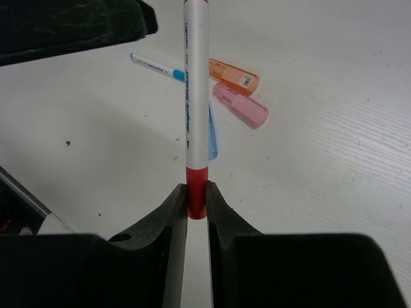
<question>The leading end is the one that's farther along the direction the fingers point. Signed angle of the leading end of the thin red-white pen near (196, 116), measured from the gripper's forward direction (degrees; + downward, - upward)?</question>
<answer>-50</answer>
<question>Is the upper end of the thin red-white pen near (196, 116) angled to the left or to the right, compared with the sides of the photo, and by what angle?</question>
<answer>1° to the left</answer>
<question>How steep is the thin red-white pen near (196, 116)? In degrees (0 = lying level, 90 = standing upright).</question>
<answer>19°</answer>
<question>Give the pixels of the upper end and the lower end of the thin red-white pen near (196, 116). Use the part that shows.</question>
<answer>(195, 0) and (198, 219)</answer>
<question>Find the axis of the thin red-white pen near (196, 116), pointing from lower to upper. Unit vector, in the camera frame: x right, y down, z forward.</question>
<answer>x=-0.01, y=-0.99, z=-0.17</answer>
